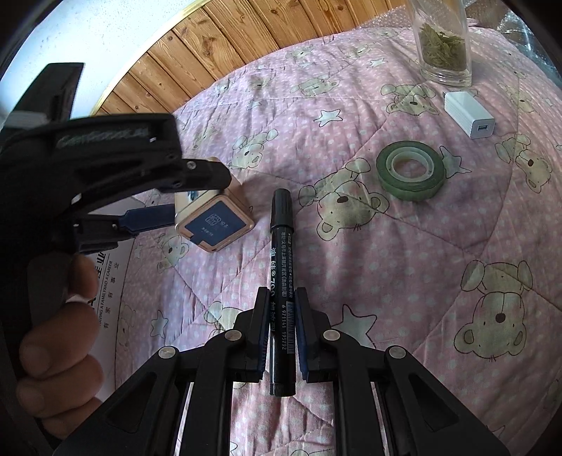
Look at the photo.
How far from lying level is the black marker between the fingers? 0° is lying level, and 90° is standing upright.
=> 5 degrees
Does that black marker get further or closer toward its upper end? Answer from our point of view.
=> further
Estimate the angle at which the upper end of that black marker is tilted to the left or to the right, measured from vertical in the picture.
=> 0 degrees
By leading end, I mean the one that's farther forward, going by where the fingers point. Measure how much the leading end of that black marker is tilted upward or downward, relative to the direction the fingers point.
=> 43 degrees up
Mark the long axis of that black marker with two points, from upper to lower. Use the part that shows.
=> (281, 188) and (282, 396)
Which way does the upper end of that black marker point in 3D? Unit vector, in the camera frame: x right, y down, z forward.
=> (0.00, -0.82, 0.57)
